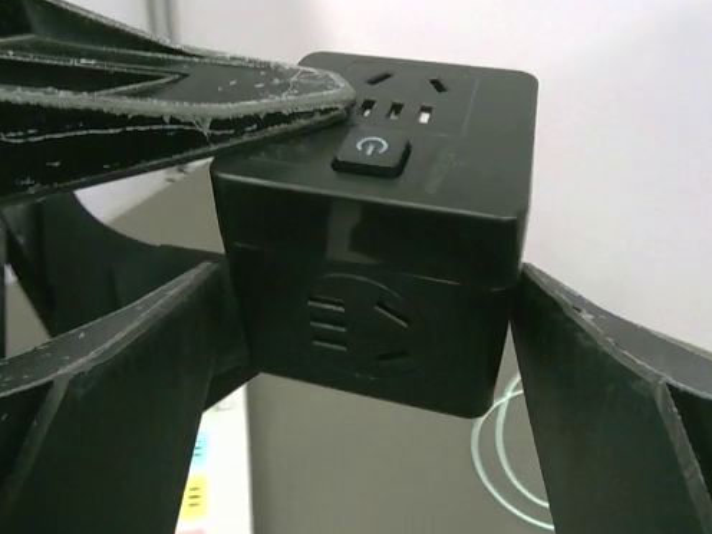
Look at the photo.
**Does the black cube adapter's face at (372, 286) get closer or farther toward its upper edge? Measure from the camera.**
Closer

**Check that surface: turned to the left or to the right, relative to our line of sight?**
Left

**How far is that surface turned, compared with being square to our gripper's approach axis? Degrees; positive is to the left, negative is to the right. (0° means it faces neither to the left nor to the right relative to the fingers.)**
15

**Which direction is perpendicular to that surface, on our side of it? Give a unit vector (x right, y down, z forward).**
[-0.28, 0.66, -0.70]

